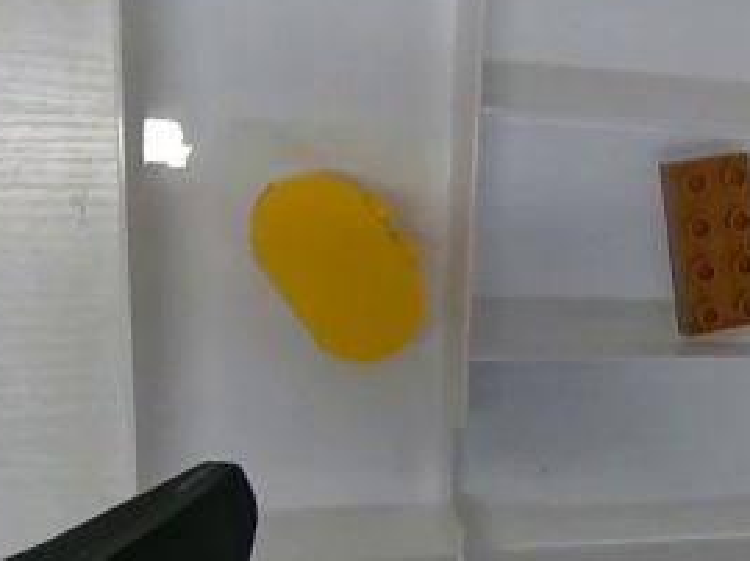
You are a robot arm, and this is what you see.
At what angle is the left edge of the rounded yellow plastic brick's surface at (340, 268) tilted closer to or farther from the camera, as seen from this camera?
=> 5 degrees closer to the camera.
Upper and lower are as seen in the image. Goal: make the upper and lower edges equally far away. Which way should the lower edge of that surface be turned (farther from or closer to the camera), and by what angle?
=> Turn it 7 degrees closer to the camera.
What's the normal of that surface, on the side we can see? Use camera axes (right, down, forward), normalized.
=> (0.11, 0.12, -0.99)
